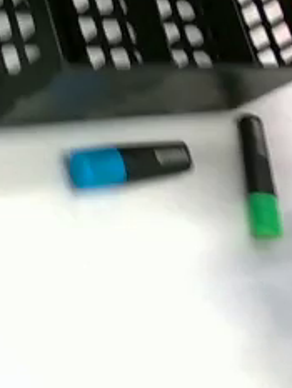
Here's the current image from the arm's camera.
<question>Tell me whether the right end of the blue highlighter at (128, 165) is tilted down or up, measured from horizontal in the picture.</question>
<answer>up</answer>
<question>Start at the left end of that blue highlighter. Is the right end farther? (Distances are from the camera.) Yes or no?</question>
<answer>yes</answer>
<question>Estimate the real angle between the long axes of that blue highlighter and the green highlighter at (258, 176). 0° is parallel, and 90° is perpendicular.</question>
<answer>74°</answer>
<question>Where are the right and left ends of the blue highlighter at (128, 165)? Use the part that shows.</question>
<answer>(190, 156) and (65, 174)</answer>
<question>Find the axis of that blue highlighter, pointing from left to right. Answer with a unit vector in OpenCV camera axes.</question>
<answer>[0.71, -0.13, 0.70]</answer>
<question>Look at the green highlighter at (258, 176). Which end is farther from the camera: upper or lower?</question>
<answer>upper</answer>
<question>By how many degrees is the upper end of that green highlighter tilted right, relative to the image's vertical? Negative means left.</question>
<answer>-9</answer>
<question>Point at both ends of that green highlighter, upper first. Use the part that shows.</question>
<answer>(248, 114) and (268, 240)</answer>
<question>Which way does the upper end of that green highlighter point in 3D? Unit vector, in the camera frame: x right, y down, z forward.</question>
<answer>[-0.09, -0.95, 0.30]</answer>
